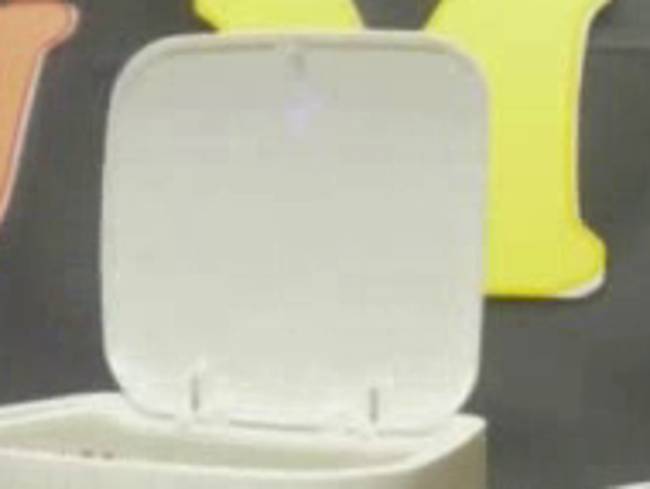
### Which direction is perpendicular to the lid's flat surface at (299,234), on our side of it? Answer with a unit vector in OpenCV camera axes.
[-0.32, 0.03, -0.95]

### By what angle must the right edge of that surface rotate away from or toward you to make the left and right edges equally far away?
turn it 20 degrees away from me

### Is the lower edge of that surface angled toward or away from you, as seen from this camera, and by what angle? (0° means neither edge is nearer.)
1 degree away

